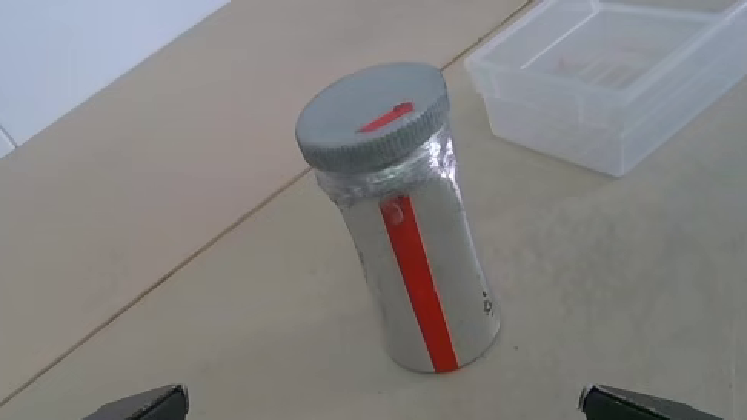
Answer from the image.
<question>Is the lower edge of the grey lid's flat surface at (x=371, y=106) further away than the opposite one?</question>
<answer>No</answer>
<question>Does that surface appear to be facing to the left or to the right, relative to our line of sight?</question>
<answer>Left</answer>
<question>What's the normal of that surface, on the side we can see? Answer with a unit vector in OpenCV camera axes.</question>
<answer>[-0.25, -0.71, -0.65]</answer>
